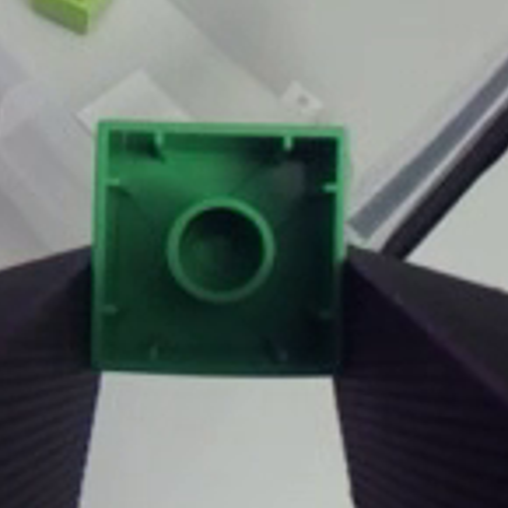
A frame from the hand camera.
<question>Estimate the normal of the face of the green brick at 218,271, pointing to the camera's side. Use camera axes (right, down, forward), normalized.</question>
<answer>x=0.07, y=-0.04, z=-1.00</answer>
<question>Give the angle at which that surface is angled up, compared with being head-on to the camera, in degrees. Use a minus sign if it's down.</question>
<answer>1</answer>
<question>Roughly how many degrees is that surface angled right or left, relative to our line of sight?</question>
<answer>Right by 2°</answer>
